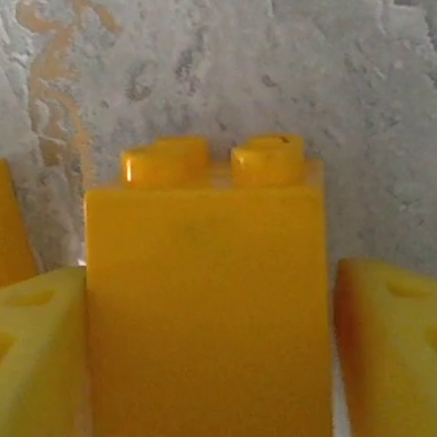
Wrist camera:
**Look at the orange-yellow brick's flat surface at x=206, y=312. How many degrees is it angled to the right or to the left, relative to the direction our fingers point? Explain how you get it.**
Normal (right, down, forward): (-0.10, 0.25, -0.96)
Fingers: (-0.01, -0.64, 0.77)
Result: 6° to the left

